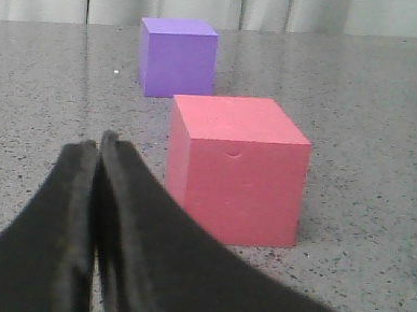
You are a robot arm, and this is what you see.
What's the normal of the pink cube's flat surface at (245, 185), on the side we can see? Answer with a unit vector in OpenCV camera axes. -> (0.18, 0.47, -0.86)
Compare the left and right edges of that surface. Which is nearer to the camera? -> the left edge
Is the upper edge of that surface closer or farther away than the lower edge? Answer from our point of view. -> closer
